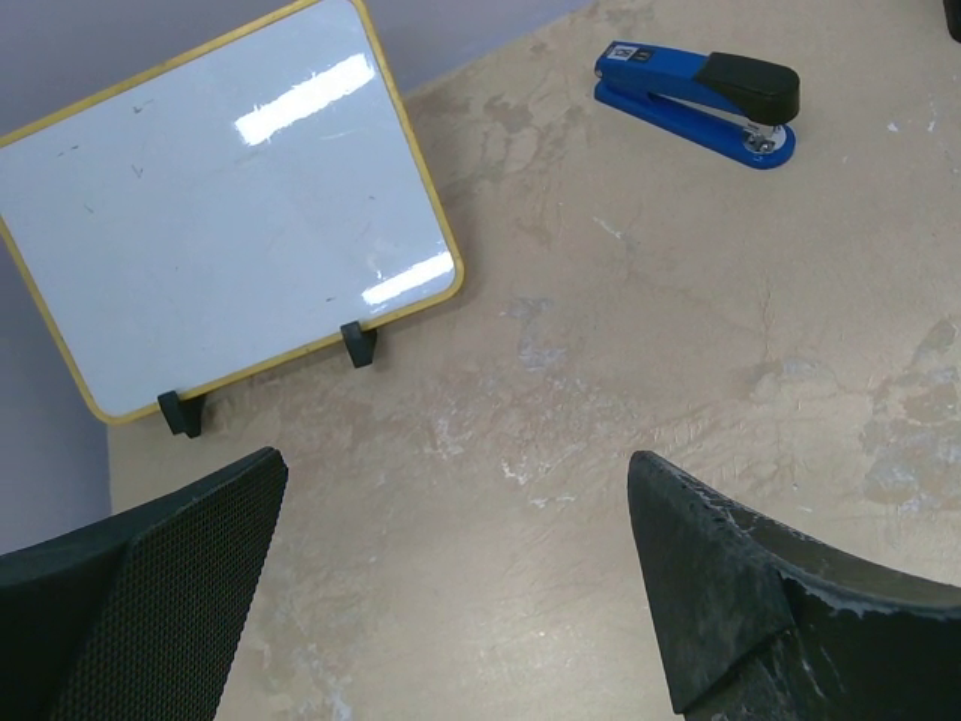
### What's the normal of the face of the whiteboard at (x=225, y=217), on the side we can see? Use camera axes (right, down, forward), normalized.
(-0.07, 0.16, -0.98)

